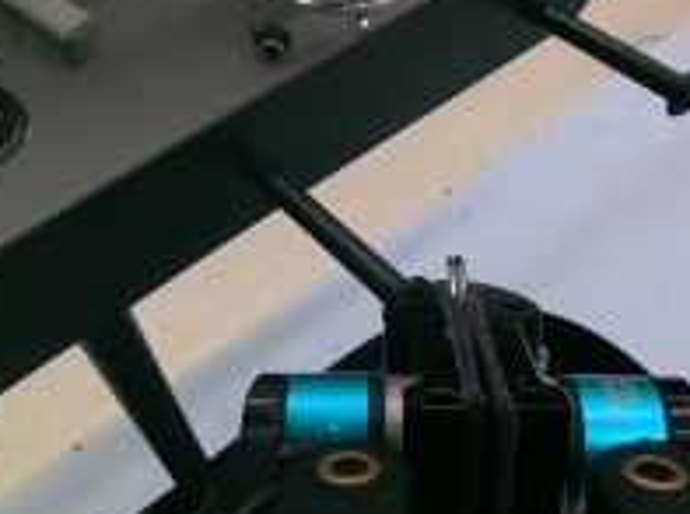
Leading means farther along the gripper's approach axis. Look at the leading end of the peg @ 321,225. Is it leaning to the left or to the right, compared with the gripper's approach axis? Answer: To the left.
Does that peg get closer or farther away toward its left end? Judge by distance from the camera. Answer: Farther away.
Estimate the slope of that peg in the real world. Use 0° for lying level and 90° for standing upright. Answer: 4 degrees.
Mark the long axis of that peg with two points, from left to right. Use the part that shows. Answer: 240,154 and 399,293
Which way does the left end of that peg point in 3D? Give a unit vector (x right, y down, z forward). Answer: [-0.63, -0.56, 0.54]
